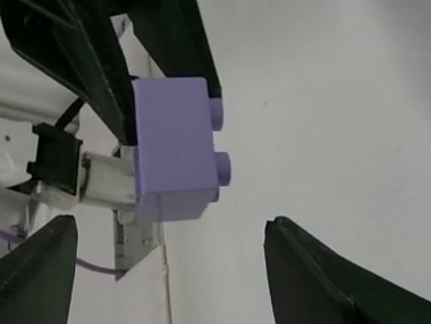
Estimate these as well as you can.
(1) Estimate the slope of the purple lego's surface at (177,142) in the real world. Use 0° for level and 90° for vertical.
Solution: 66 degrees
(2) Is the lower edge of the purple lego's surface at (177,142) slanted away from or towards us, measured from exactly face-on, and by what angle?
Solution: 20 degrees towards us
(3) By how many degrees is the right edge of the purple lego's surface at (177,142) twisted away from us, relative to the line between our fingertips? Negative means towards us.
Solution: 6
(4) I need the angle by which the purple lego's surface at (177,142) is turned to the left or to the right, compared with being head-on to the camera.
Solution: 6 degrees to the right
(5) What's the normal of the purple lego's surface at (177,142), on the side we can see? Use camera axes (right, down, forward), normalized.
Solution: [0.17, -0.30, -0.94]
